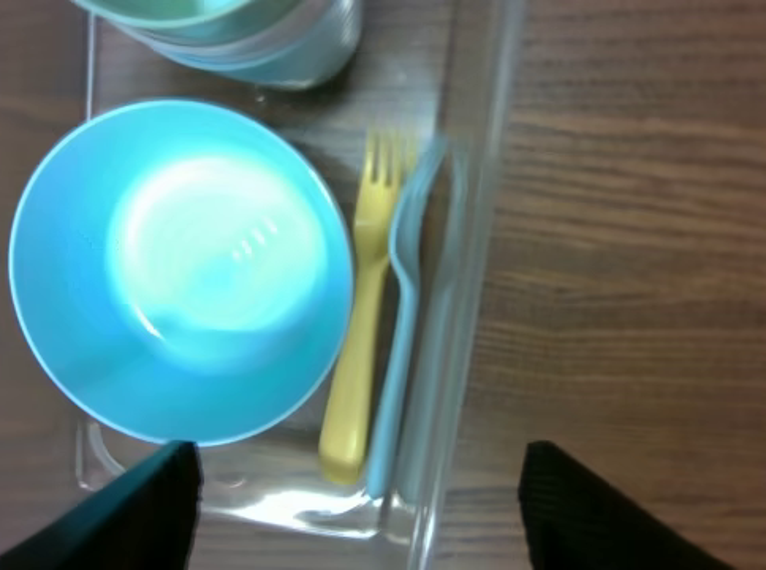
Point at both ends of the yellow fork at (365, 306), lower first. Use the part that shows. (342, 483) and (386, 132)
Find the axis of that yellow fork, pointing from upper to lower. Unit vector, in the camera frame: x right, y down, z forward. x=-0.13, y=0.99, z=0.11
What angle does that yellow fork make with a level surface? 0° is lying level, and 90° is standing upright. 3°.
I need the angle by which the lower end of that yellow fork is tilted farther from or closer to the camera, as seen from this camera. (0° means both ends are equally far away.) 10° farther.
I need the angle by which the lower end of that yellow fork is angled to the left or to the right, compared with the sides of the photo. 7° left.
